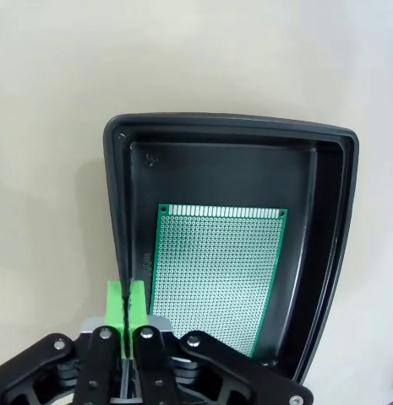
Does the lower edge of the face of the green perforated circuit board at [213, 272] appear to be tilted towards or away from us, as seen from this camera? Away
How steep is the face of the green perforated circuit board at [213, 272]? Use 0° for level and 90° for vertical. 1°
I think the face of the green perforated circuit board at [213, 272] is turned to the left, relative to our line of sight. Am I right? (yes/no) No
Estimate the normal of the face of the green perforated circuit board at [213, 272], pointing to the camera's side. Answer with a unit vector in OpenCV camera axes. x=0.23, y=0.25, z=-0.94
